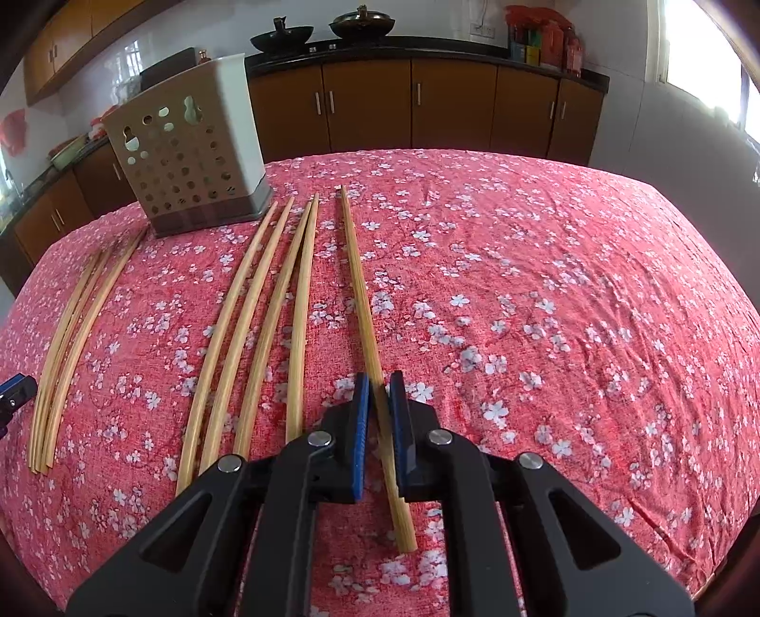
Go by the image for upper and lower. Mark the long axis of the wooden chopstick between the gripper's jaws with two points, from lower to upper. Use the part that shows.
column 408, row 552 and column 343, row 185
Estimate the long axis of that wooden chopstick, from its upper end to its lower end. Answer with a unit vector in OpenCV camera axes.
(0.16, 0.75, -0.64)
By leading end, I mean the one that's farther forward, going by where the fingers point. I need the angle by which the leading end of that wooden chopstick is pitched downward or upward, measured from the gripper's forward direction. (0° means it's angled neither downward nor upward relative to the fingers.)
Up by 34 degrees.
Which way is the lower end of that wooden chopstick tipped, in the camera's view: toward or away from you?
Toward.
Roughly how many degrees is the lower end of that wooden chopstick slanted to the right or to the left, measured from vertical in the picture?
Right by 10 degrees.
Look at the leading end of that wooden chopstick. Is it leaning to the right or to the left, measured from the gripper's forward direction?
Left.
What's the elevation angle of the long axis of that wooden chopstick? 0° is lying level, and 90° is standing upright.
1 degree.
